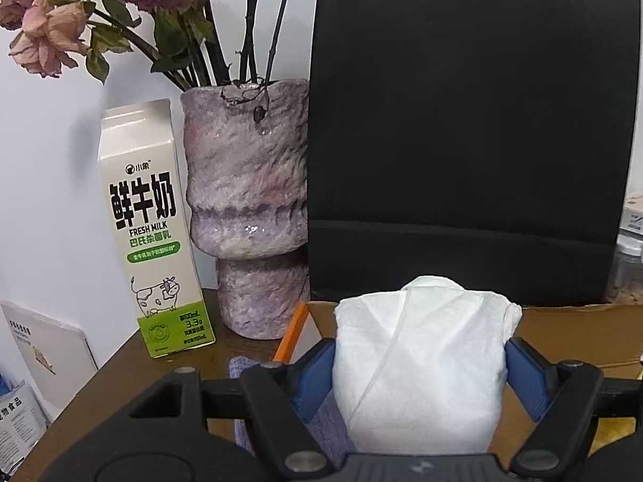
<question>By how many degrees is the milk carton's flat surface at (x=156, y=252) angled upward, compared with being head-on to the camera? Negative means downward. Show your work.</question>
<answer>Normal (right, down, forward): [0.37, 0.31, -0.88]
Result: -19</answer>
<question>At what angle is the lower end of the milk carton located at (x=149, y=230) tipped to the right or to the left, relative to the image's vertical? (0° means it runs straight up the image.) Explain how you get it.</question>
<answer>Ends: lower (x=184, y=353); upper (x=132, y=104)
Result: To the right by 12 degrees</answer>
